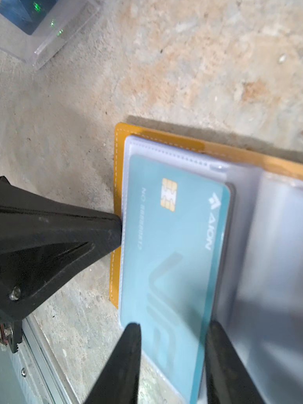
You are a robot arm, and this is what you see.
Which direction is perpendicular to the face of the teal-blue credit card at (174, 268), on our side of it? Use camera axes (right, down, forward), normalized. (-0.75, 0.14, -0.64)
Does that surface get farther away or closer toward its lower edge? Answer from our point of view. farther away
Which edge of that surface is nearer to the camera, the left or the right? right
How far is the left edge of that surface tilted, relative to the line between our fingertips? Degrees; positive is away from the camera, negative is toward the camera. 46
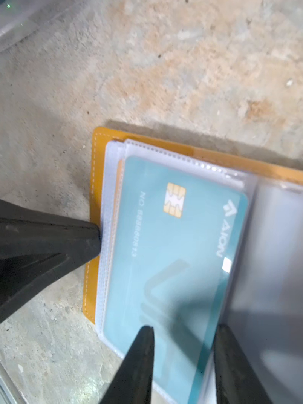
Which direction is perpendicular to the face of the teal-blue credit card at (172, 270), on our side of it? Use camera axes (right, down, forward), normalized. (-0.64, 0.13, -0.76)
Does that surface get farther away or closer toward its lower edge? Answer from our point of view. farther away
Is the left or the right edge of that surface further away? left
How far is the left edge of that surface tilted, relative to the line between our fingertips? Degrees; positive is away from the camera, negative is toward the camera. 34
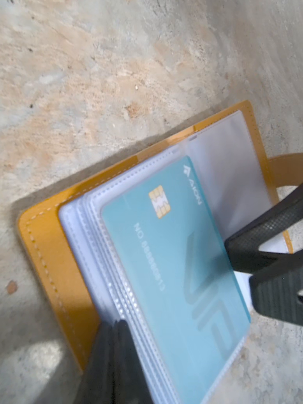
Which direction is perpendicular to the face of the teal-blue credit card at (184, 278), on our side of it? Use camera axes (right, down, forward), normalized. (0.66, -0.09, -0.74)
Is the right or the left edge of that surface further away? right
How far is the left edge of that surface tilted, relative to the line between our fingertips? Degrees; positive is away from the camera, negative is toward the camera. -32
